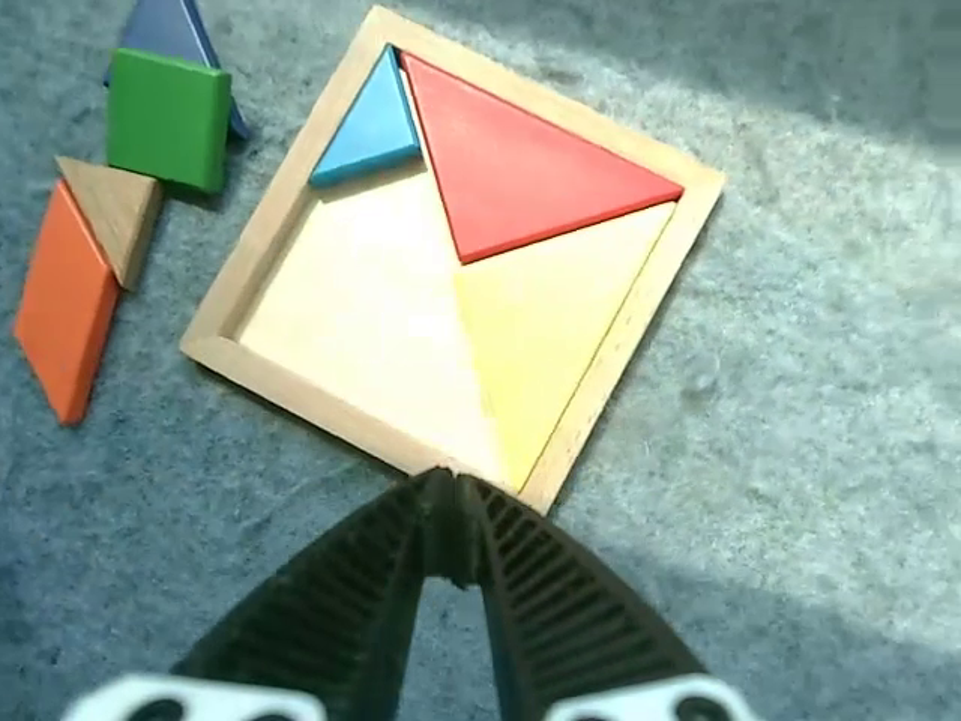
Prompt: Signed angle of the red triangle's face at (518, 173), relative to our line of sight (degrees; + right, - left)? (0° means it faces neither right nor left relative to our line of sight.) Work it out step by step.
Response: Normal (right, down, forward): (-0.08, -0.09, -0.99)
Result: -1

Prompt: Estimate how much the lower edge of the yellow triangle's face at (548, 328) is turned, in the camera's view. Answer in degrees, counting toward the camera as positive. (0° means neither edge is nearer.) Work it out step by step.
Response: Normal (right, down, forward): (-0.08, -0.08, -0.99)
Result: 8

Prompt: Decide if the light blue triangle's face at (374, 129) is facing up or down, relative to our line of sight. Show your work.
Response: Normal (right, down, forward): (-0.10, -0.10, -0.99)
Result: Up.

